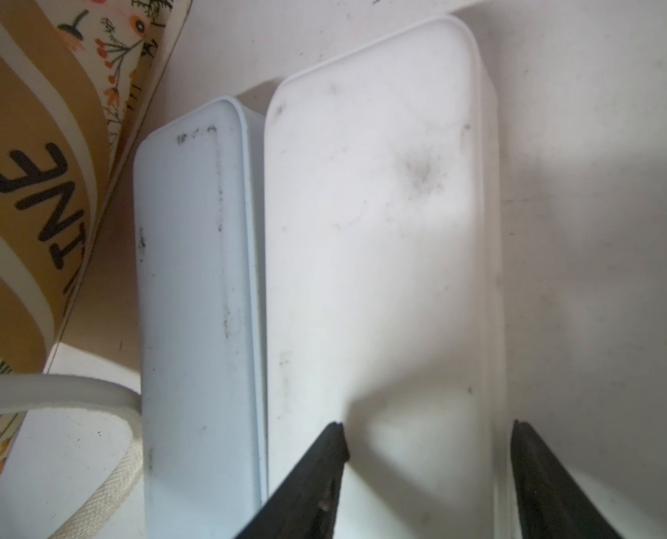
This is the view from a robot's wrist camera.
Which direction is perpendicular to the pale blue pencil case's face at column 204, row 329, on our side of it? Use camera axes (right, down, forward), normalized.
[-0.65, -0.01, -0.76]

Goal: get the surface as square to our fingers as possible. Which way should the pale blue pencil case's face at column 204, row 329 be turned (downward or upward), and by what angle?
Turn it down by 28°

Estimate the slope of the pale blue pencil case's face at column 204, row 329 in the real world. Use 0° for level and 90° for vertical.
2°

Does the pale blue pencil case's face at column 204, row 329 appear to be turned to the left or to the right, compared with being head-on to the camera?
Left

